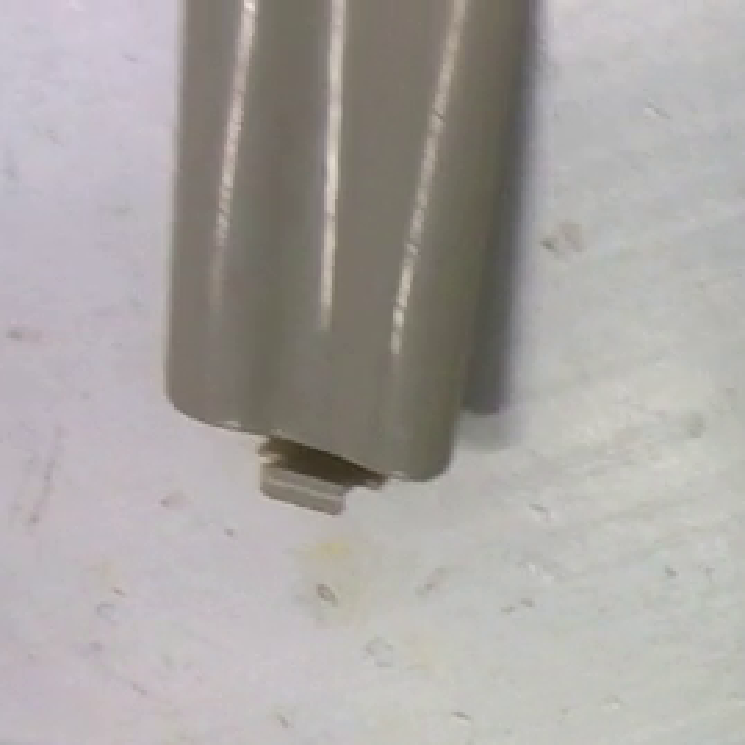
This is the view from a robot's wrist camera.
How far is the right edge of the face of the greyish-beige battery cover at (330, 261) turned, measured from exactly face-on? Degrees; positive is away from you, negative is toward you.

-31

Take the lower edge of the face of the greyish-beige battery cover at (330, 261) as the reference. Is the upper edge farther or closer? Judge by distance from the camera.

closer

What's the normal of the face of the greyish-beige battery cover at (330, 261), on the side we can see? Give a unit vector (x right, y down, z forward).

(-0.49, 0.21, -0.85)

